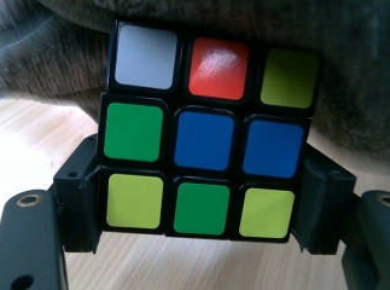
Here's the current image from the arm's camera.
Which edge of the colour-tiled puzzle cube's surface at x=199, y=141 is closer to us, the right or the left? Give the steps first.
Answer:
Normal (right, down, forward): [0.13, 0.18, -0.98]
Result: left
